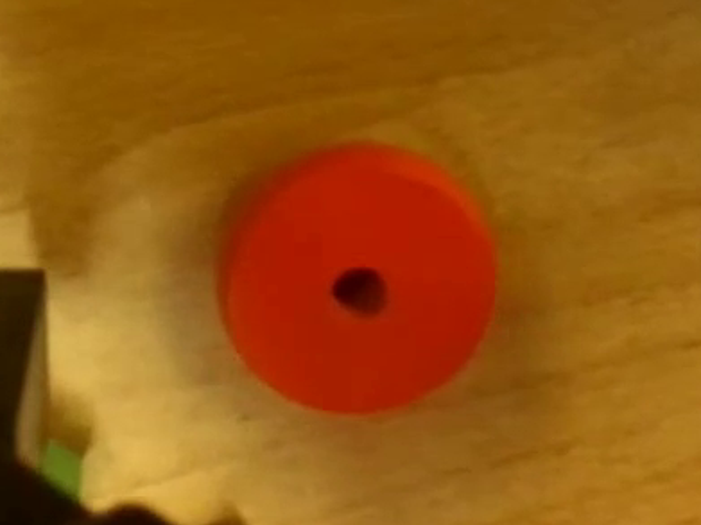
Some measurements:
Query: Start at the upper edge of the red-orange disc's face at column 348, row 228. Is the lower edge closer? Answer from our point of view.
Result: no
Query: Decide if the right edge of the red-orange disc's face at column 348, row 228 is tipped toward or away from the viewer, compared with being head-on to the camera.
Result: away
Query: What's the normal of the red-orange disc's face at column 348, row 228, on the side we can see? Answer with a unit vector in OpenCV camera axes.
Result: x=0.13, y=0.41, z=-0.90
